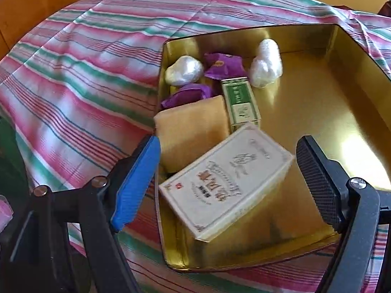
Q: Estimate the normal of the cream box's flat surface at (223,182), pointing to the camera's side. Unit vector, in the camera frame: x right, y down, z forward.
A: x=-0.16, y=-0.48, z=-0.86
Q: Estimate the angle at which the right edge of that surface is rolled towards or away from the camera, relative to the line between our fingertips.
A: towards the camera by 3°
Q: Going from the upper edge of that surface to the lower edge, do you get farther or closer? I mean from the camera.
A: closer
